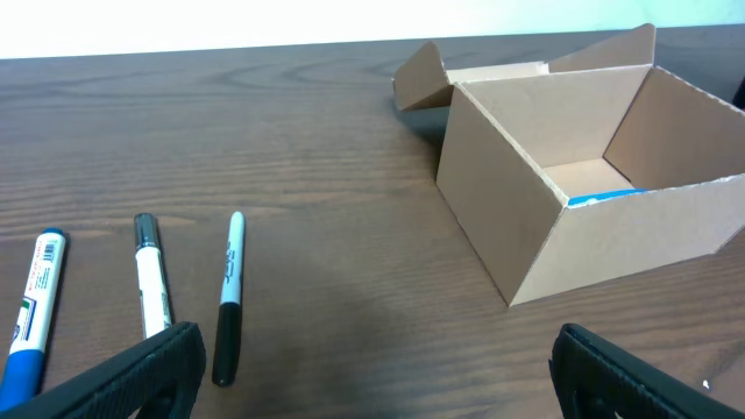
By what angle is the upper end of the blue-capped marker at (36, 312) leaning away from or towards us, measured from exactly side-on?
away by 36°
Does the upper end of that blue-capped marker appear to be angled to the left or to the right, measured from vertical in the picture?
right
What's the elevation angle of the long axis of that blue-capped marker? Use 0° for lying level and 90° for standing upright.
2°
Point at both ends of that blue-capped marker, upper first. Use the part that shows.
(50, 228) and (18, 408)
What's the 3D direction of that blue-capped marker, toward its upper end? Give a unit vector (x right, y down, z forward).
[-0.41, -0.68, 0.61]
